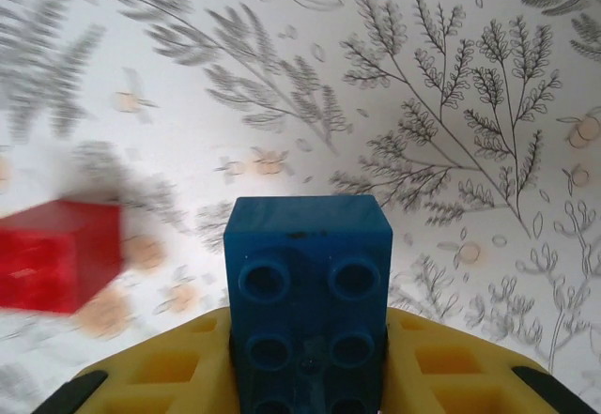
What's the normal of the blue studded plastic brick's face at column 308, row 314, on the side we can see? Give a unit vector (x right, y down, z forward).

[0.01, 0.28, -0.96]

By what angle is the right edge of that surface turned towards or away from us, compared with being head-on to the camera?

away by 2°

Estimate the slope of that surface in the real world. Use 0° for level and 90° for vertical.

2°

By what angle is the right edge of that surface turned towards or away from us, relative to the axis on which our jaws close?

away by 1°

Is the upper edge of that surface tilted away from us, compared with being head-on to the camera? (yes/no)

no

